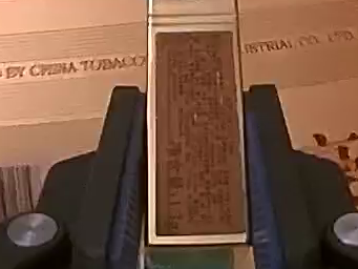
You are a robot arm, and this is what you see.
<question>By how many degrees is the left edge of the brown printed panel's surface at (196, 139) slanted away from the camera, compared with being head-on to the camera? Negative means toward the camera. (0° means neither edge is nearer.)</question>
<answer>-1</answer>
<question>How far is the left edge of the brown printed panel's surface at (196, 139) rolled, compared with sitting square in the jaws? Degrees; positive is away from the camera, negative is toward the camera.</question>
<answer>-1</answer>
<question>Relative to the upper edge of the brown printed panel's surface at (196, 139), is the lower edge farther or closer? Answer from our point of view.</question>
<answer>Closer.</answer>
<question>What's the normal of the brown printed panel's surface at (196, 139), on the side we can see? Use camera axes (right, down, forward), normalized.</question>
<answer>(0.00, -0.27, -0.96)</answer>
